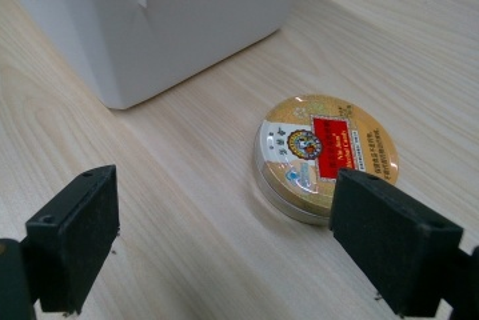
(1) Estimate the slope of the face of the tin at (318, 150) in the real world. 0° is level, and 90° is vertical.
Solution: 1 deg
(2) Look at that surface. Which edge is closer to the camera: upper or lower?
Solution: lower
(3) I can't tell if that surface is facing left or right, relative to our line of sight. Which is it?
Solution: right
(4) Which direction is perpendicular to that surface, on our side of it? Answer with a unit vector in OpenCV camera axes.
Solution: x=0.15, y=-0.49, z=-0.86
